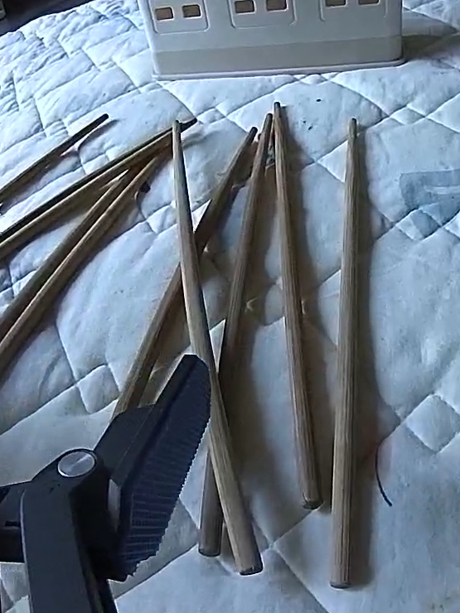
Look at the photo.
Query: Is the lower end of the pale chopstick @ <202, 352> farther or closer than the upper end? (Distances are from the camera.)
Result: Closer
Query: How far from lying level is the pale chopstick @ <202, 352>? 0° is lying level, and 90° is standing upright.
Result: 1 degree
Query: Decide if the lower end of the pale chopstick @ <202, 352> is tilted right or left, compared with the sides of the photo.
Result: Right
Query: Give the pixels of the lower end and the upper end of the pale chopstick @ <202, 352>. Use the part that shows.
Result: <251, 573> and <175, 125>
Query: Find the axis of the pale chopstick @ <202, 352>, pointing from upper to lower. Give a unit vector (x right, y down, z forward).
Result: [0.15, 0.76, -0.64]
